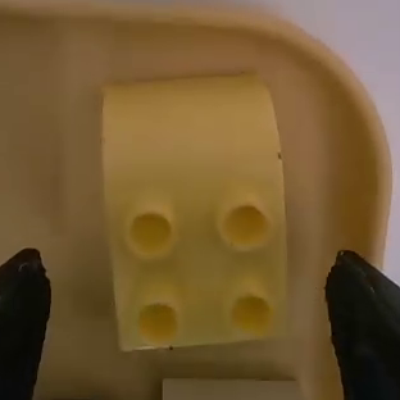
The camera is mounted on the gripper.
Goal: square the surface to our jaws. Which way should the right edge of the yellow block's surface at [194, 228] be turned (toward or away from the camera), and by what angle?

Turn it toward the camera by 1 degree

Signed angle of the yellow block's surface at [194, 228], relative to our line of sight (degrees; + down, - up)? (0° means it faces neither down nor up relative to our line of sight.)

12

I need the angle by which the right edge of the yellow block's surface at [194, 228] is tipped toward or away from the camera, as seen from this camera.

Away from the camera by 2 degrees

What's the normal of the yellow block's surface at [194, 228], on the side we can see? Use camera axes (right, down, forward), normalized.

x=0.04, y=0.16, z=-0.99

